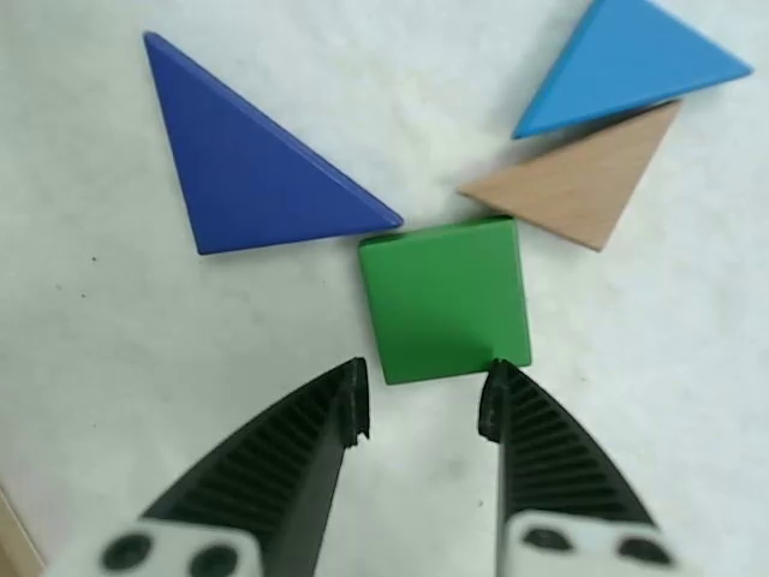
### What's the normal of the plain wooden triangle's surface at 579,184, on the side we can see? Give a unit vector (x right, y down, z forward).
(-0.12, 0.32, -0.94)

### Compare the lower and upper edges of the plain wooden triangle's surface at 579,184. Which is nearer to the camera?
The upper edge.

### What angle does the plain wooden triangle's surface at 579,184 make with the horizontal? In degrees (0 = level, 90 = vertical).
1°.

